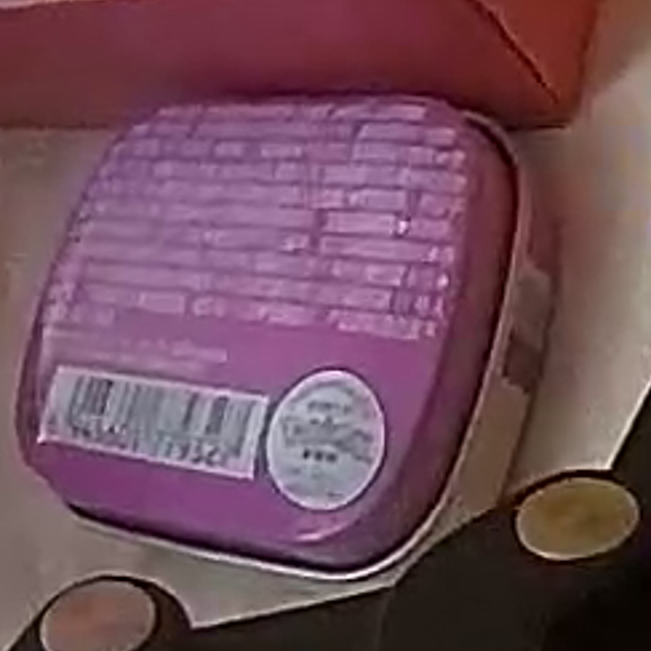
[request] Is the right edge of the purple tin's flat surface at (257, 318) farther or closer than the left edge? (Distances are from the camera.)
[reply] Closer
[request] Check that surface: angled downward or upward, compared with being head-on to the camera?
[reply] Upward
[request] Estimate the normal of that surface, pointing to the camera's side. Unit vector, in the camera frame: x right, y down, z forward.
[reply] x=-0.59, y=-0.40, z=-0.70
